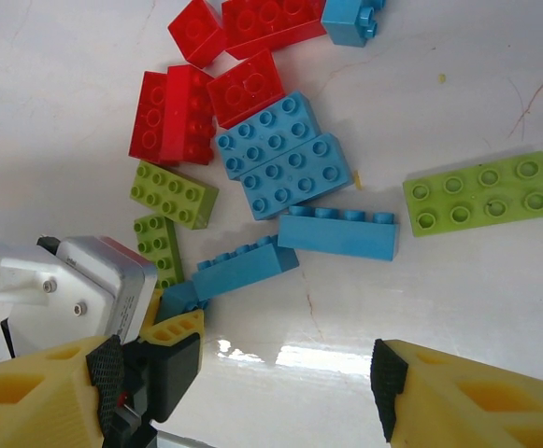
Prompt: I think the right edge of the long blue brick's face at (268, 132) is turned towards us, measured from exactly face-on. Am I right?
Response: yep

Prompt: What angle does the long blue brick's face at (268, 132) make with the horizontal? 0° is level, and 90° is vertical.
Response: 1 deg

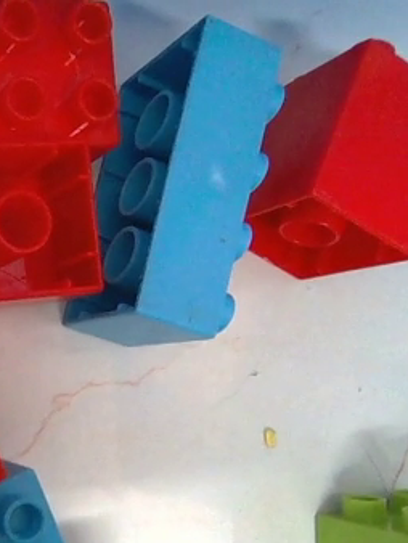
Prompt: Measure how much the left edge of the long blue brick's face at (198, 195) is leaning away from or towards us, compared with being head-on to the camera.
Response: 38 deg towards

